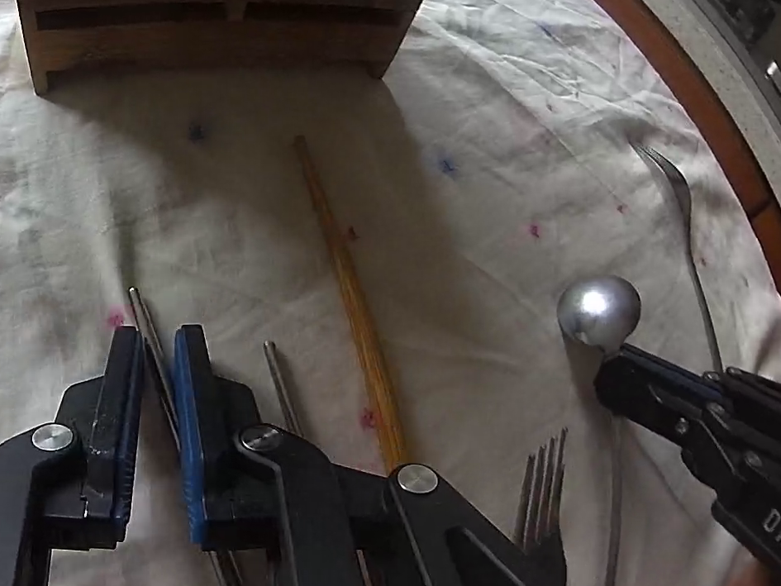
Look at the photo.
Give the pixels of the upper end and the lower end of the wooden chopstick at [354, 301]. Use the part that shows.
[297, 137] and [398, 468]
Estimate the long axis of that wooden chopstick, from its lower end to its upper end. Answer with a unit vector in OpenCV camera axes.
(-0.33, -0.91, 0.25)
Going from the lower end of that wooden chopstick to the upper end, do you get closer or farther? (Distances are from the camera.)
farther
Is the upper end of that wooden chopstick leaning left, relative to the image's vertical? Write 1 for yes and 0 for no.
1
